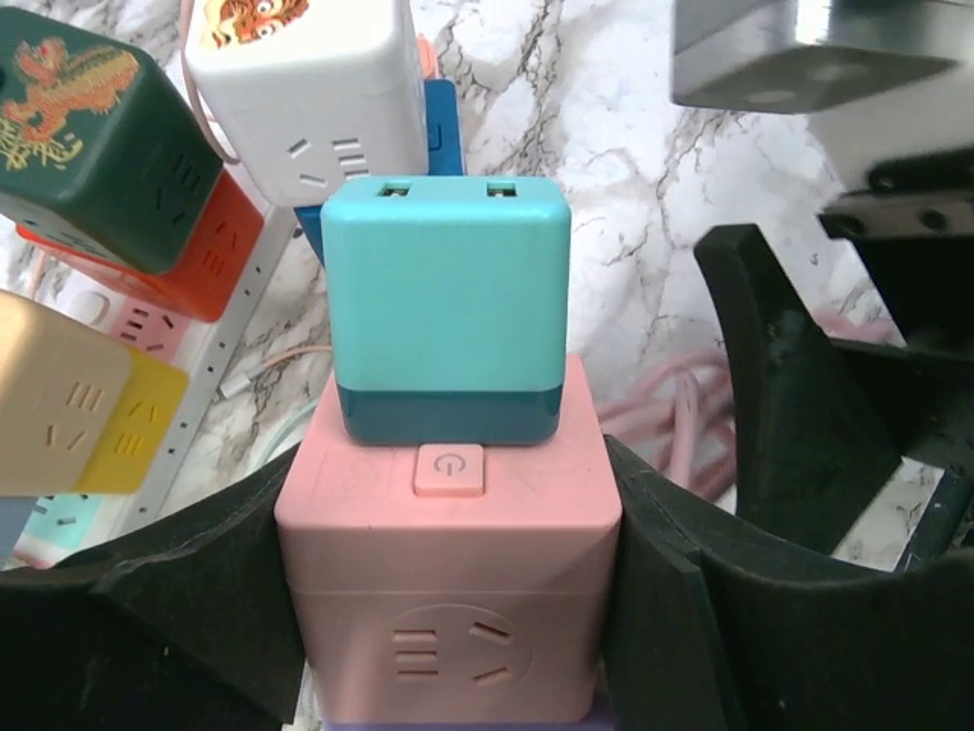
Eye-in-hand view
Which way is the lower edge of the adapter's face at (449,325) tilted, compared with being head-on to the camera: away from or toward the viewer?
away from the viewer
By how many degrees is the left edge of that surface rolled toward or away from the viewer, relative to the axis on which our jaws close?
toward the viewer by 2°
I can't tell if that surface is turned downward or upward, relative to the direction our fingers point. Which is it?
upward
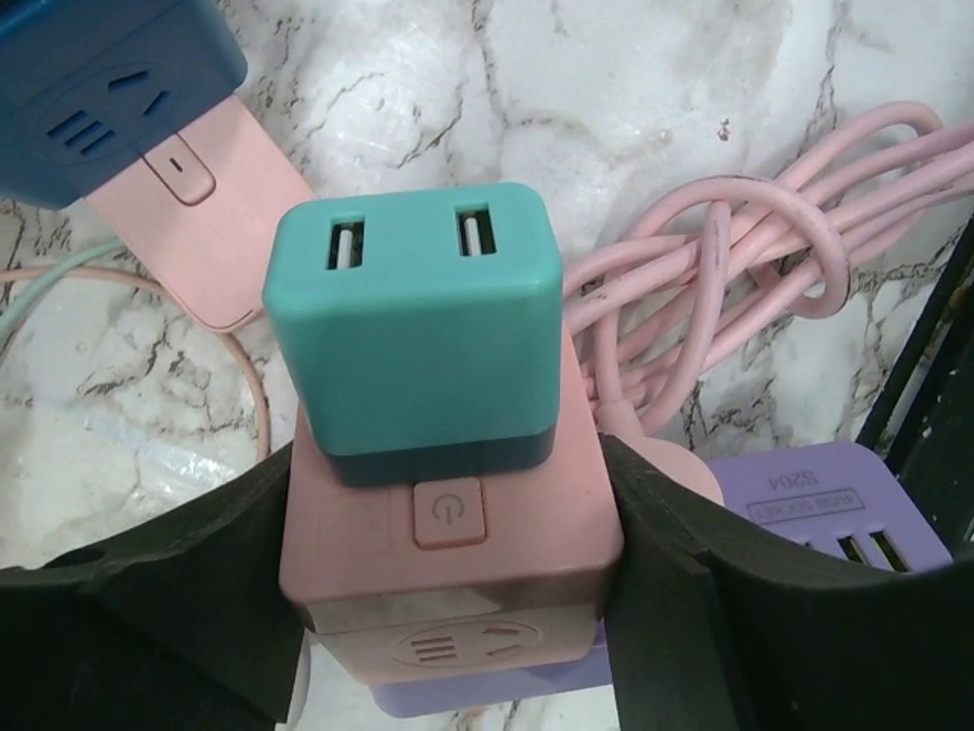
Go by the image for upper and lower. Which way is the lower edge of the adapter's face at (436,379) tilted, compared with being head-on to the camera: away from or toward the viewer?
away from the viewer
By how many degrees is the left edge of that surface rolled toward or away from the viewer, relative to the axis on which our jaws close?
toward the viewer by 5°
